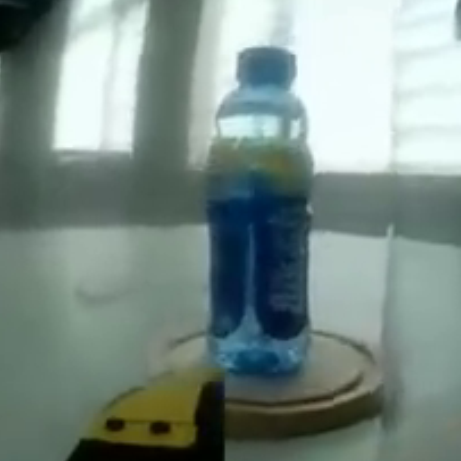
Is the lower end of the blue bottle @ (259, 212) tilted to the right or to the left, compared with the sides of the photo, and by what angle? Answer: Left by 2 degrees
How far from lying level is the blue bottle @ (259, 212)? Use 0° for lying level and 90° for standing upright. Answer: 87 degrees
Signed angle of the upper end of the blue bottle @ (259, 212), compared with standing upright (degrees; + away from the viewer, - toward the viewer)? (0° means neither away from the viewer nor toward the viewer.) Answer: 2
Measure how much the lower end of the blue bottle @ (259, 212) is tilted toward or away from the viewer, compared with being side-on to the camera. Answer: Away by 2 degrees
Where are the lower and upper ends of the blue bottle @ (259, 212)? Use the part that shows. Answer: (257, 375) and (270, 48)
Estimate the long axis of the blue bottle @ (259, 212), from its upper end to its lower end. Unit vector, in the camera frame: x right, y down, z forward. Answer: [-0.04, 1.00, 0.07]
